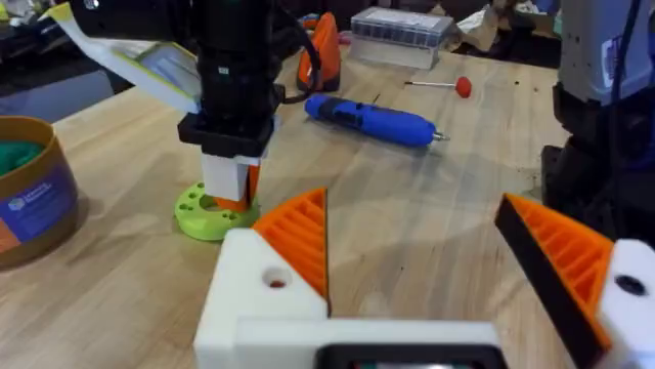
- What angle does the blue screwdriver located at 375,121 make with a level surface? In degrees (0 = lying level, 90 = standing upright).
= 1 degree.
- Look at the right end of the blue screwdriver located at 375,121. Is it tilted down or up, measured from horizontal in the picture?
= Down.
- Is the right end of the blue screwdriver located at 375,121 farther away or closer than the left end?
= Closer.
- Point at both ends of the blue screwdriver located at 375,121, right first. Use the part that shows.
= 448,140 and 305,102
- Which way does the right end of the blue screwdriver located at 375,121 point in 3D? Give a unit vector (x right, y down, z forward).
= [0.87, 0.30, -0.38]
